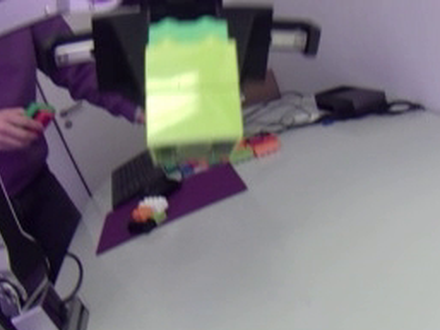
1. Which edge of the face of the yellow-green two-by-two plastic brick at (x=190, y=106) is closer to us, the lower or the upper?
Lower.
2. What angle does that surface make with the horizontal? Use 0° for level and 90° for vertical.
69°.
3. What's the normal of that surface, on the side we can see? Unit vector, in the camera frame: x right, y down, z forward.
(0.04, -0.09, -1.00)
